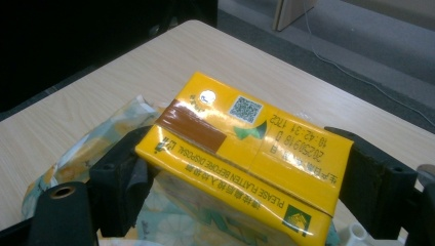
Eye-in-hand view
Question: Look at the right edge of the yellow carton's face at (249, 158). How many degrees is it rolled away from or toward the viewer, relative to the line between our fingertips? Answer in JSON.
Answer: {"direction": "away", "degrees": 1}

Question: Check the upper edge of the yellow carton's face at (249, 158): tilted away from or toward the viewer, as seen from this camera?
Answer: Away

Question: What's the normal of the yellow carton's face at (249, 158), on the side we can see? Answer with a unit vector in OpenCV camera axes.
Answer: [0.03, -0.48, -0.88]

